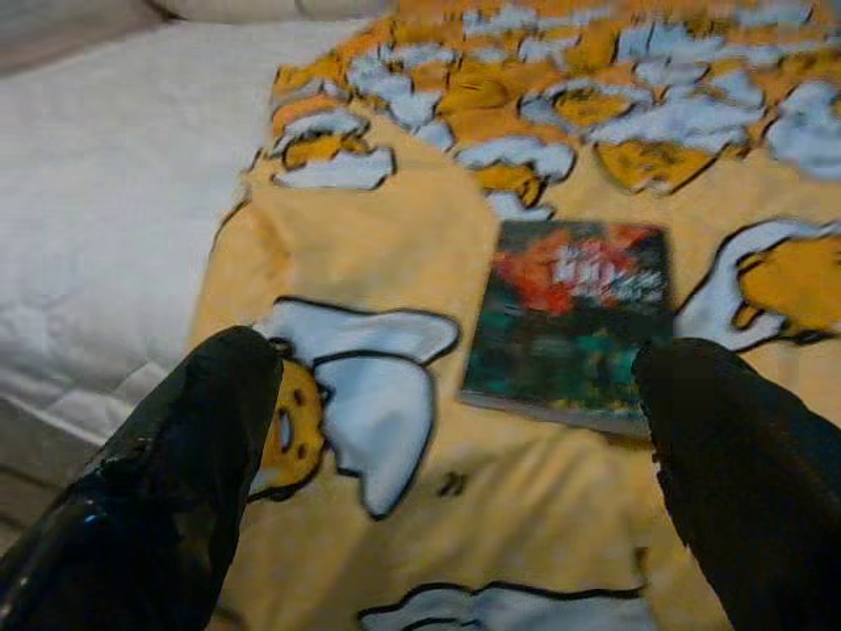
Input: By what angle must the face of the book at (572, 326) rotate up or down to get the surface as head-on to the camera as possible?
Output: turn it 43 degrees down
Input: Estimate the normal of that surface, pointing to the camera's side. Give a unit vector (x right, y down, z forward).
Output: [-0.11, -0.70, -0.71]
